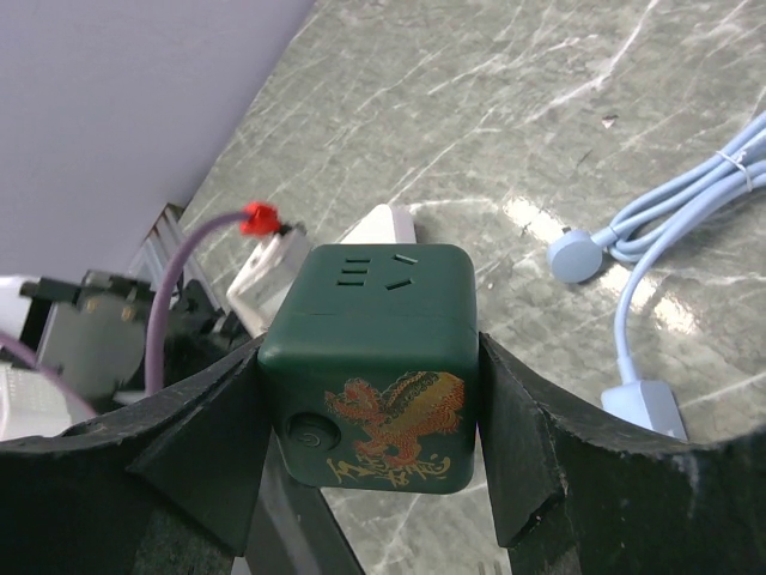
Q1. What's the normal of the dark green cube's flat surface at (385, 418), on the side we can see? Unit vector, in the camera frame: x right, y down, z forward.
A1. (-0.10, 0.53, -0.84)

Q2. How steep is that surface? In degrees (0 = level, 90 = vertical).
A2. 55 degrees

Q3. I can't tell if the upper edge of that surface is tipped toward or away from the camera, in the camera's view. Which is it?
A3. toward the camera

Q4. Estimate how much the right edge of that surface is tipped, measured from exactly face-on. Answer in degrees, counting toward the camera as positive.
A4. 8

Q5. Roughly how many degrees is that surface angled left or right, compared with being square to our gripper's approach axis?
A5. left by 4 degrees

